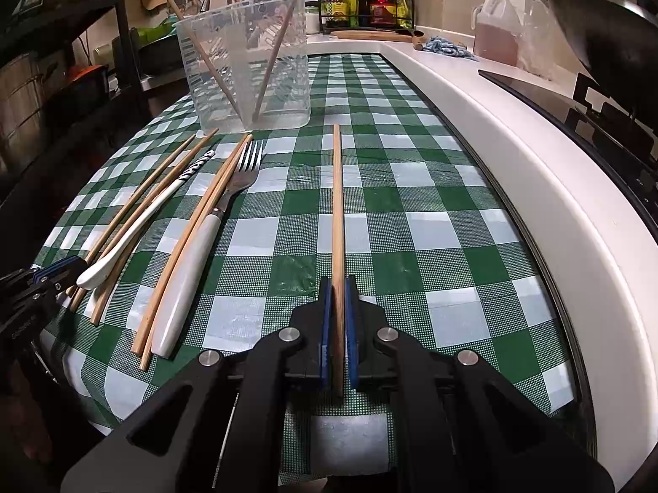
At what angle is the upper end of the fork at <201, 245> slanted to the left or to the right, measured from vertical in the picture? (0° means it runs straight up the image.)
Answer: to the right by 28°
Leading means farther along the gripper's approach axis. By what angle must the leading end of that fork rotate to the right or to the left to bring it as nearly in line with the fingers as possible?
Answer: turn it to the left by 4°
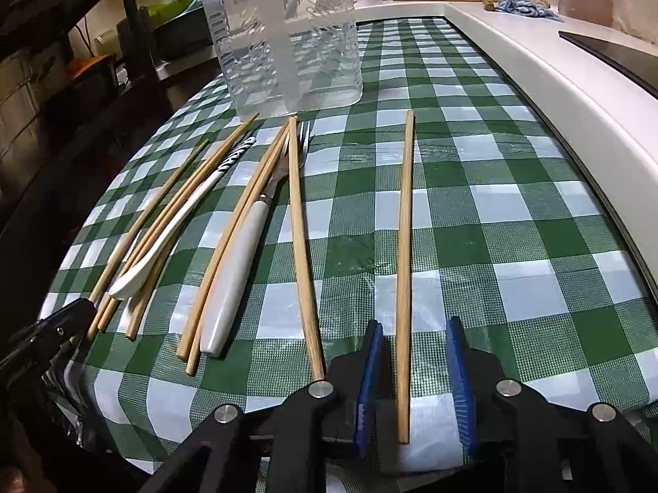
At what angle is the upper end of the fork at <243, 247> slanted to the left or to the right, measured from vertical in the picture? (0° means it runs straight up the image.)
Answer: to the right by 24°
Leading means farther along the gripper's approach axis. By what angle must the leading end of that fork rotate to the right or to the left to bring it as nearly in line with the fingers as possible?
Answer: turn it to the right by 1°
